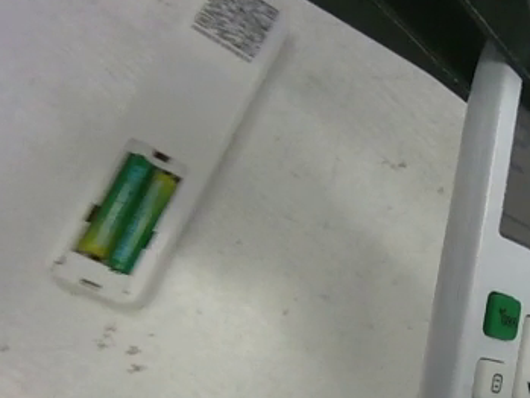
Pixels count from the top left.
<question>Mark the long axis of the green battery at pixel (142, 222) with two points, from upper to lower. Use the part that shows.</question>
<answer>(170, 174) and (115, 270)</answer>
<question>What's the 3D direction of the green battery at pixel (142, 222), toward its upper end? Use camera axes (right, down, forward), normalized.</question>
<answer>[0.46, -0.85, 0.26]</answer>
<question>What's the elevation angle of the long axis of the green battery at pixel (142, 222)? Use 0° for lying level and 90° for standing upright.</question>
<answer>0 deg.</answer>
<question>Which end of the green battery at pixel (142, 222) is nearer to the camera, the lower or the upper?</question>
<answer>Lower.</answer>
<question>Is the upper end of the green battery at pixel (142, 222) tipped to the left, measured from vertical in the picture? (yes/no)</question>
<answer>No.</answer>
